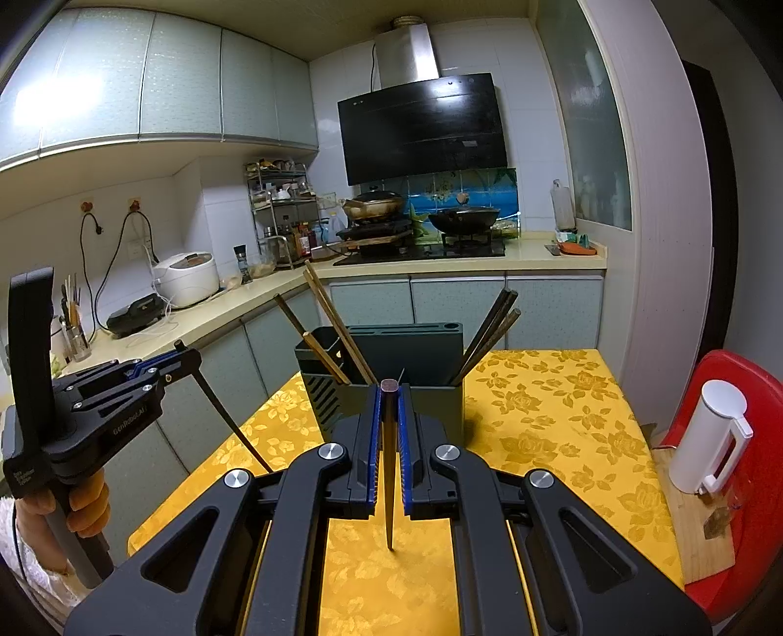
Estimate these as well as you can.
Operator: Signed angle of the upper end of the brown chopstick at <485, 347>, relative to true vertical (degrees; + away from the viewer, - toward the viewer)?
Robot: -19
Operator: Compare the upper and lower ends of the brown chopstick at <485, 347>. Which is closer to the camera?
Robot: the upper end
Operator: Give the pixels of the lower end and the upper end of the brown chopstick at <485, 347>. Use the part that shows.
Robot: <451, 385> and <519, 309>
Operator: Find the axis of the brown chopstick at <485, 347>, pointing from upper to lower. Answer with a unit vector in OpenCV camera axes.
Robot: (-0.33, 0.66, 0.67)
